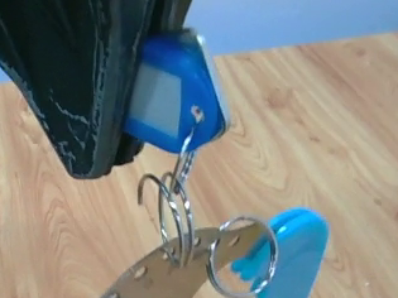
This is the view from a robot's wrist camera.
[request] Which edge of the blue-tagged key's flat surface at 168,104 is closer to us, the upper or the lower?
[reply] upper
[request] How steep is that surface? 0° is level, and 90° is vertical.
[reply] 87 degrees
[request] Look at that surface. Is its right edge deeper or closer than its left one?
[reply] closer
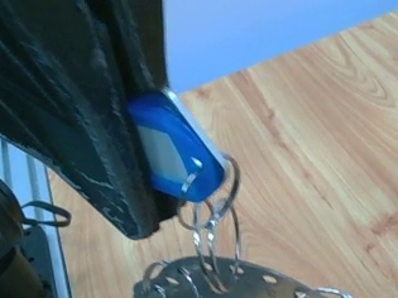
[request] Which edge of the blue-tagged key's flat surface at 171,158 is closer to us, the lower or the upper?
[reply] upper
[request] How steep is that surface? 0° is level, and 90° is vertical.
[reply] 89 degrees
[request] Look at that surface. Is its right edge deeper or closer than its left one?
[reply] closer
